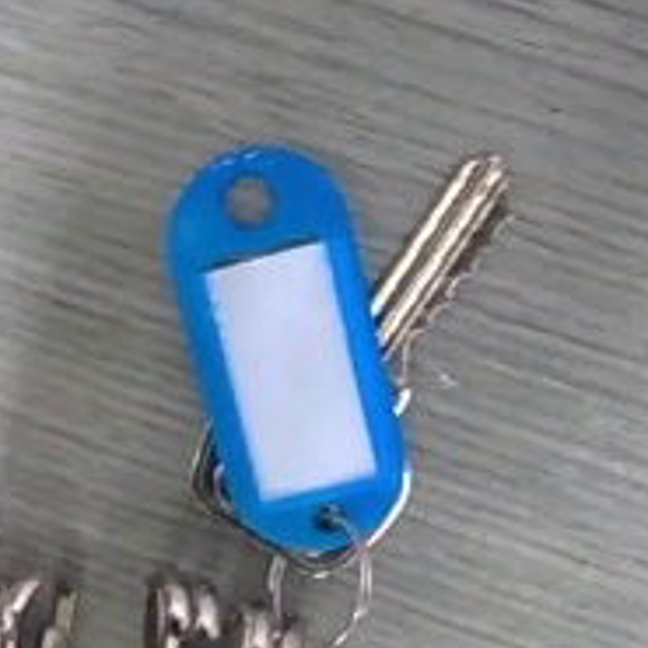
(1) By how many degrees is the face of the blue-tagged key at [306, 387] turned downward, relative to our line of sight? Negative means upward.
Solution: 7
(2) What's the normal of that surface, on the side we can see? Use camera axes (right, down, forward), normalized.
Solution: (0.02, 0.07, -1.00)
